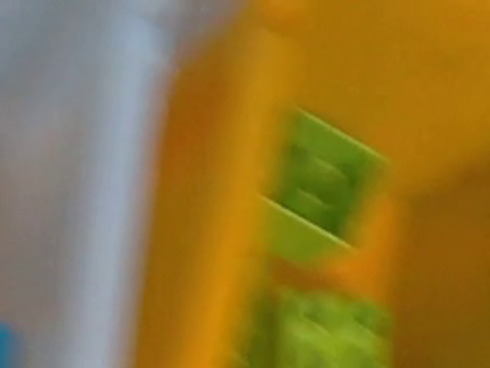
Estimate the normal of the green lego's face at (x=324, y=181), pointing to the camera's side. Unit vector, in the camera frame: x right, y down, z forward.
x=0.57, y=-0.19, z=-0.80
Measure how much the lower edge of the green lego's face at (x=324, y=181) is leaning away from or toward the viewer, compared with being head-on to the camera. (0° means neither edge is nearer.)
13 degrees toward the viewer
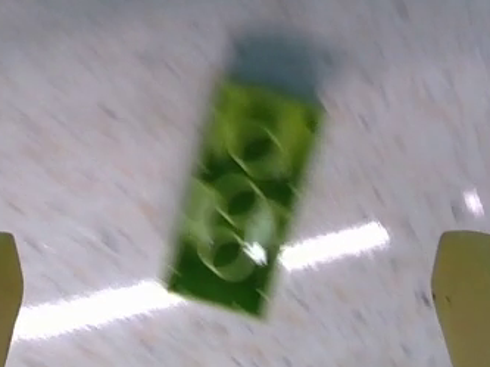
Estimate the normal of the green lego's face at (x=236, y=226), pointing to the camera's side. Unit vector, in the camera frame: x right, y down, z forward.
x=-0.10, y=0.31, z=-0.95
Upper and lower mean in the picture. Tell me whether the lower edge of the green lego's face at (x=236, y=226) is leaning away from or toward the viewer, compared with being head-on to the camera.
away from the viewer
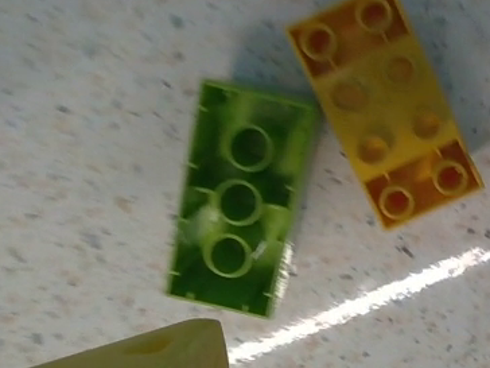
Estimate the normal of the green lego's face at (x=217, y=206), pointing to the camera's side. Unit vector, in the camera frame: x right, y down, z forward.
x=-0.26, y=0.21, z=-0.94
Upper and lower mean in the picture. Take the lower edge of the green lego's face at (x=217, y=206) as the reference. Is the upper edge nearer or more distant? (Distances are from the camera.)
nearer
